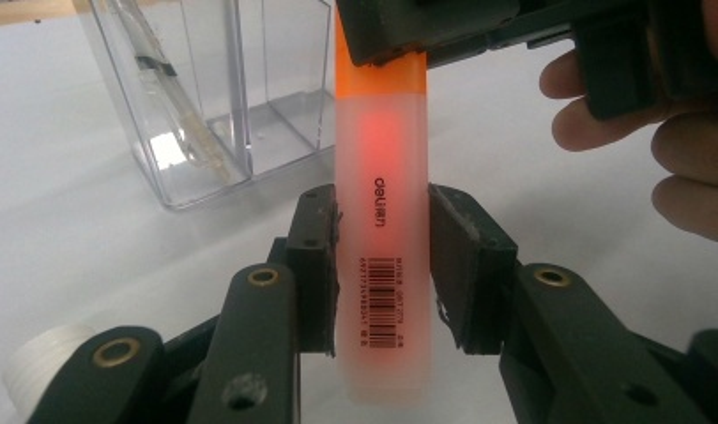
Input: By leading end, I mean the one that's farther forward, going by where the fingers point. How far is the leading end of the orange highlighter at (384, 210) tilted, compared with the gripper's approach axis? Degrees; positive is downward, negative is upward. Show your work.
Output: Ends: upper (383, 15); lower (384, 403)
Axis, lower to upper (right, down, forward): [0.00, -1.00, 0.03]
Fingers: [-0.04, -0.30, 0.95]
Result: -71
